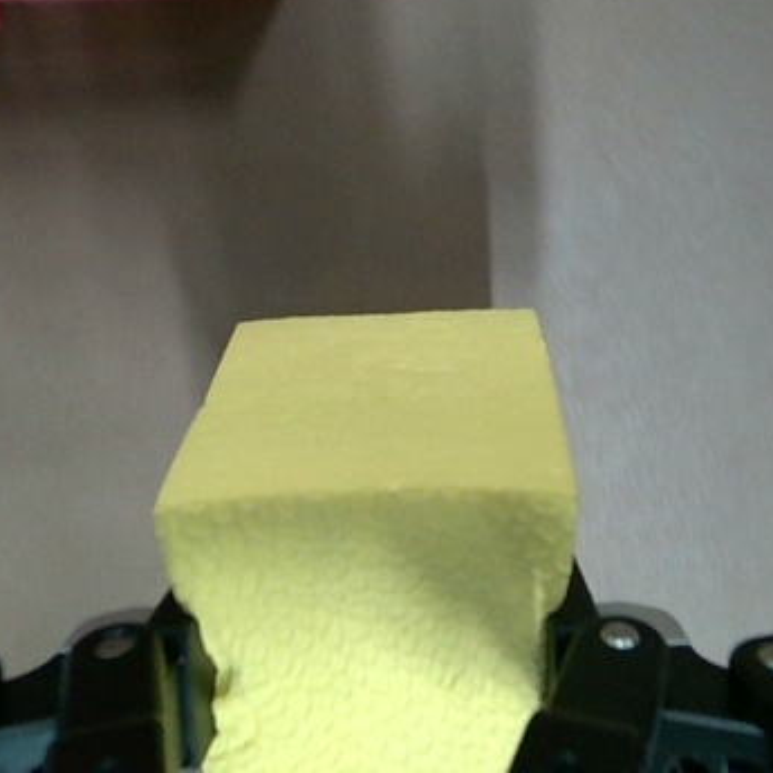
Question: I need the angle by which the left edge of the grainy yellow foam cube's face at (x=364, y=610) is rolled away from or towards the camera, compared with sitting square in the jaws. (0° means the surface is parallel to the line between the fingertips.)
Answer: 0°

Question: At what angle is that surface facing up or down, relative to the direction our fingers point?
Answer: 8° down

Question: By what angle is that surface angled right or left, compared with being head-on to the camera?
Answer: 5° left

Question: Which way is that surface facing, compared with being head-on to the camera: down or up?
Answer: down

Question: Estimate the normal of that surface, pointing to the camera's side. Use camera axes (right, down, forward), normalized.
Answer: x=-0.05, y=0.40, z=-0.91

